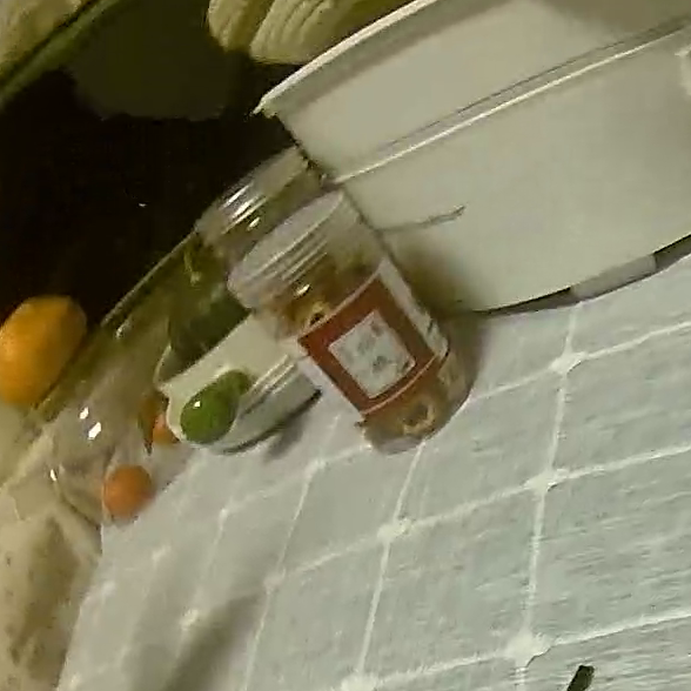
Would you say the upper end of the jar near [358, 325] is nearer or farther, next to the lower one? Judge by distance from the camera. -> Nearer.
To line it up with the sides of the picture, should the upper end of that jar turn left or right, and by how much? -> Turn it right by 38 deg.
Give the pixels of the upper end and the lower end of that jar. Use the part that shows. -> [279, 225] and [439, 427]
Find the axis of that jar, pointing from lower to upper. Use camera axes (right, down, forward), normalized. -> x=-0.61, y=-0.73, z=-0.31
